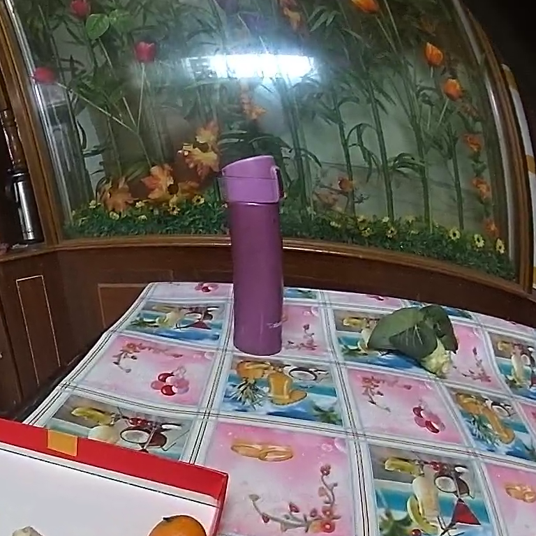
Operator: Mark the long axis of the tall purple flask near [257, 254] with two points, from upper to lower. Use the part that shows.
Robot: [247, 155] and [257, 355]
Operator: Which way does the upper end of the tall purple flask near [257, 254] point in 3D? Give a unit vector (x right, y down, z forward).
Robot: x=0.03, y=-0.98, z=-0.21
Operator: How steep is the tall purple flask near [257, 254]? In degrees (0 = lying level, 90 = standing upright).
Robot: 86°
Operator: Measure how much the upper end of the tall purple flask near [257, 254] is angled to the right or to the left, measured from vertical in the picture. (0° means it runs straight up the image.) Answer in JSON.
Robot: {"direction": "left", "degrees": 3}
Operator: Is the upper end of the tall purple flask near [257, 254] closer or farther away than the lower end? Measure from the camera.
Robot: Closer
